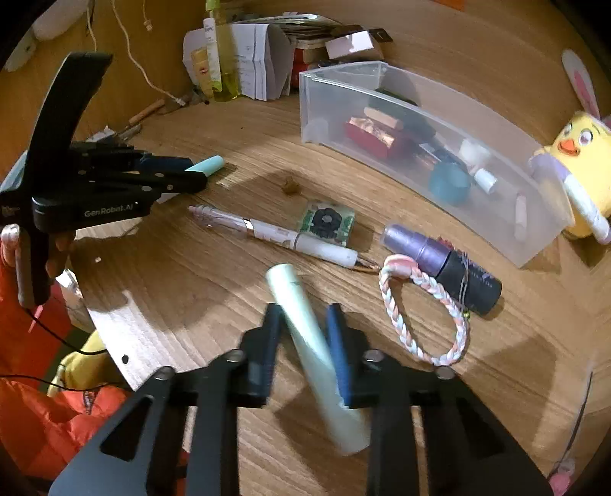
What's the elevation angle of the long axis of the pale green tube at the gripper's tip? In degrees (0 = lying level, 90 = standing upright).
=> 0°
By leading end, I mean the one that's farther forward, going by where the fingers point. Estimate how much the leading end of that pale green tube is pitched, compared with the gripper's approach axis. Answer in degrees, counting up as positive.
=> 41
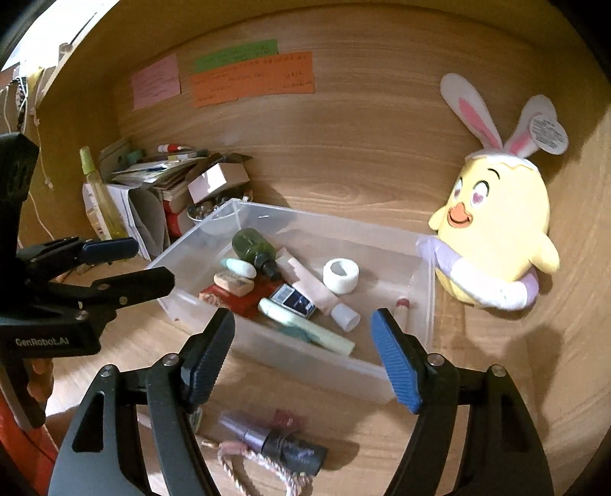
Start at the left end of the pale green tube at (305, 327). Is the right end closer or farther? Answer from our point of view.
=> Closer
